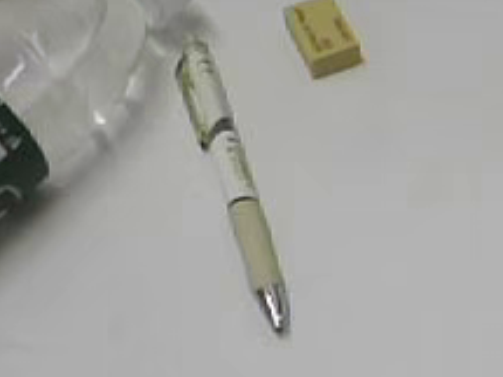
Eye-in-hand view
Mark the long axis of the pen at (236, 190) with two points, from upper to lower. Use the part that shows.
(186, 42) and (285, 333)
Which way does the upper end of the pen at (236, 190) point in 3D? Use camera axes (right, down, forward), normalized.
x=-0.25, y=-0.73, z=0.63
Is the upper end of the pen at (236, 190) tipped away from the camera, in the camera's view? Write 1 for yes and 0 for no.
1
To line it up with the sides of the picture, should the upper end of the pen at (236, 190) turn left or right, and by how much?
Turn it 19 degrees right.
